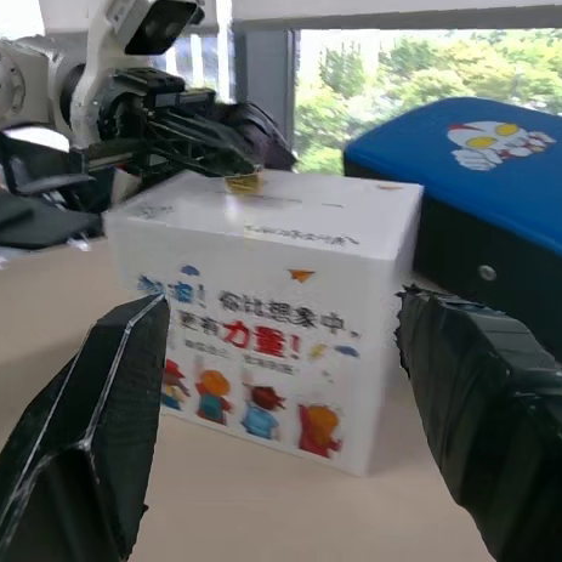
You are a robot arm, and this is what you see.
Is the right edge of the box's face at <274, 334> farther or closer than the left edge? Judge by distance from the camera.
closer
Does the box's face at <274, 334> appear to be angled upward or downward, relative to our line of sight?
downward
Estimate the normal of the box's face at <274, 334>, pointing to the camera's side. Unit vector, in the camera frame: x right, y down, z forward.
x=-0.36, y=0.39, z=-0.85
